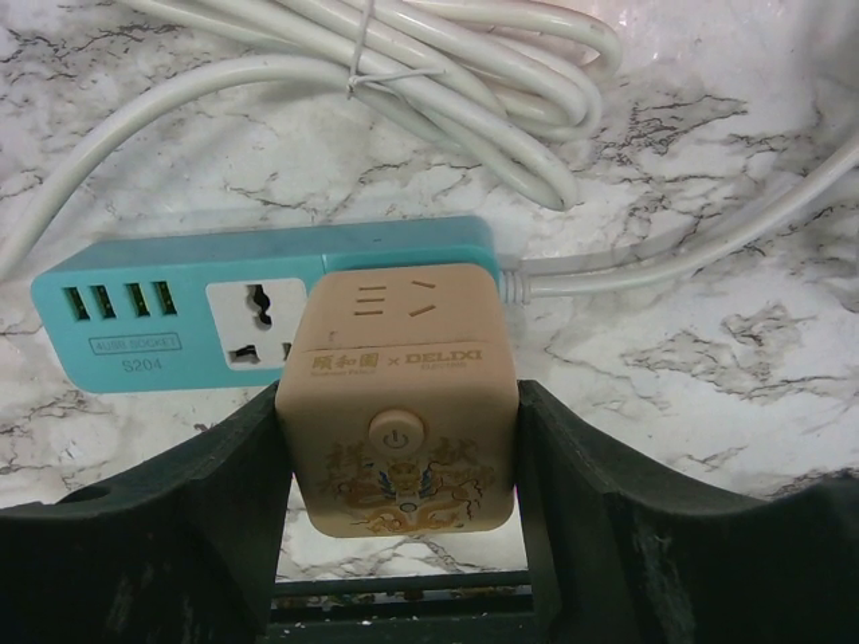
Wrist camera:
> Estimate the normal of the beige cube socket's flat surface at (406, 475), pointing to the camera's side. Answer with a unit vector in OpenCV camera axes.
x=0.01, y=0.48, z=-0.88
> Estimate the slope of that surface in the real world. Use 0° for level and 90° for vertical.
7°.
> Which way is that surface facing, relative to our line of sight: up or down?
Down.
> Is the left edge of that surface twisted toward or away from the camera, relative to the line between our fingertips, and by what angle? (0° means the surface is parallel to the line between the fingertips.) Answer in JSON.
{"direction": "toward", "degrees": 1}
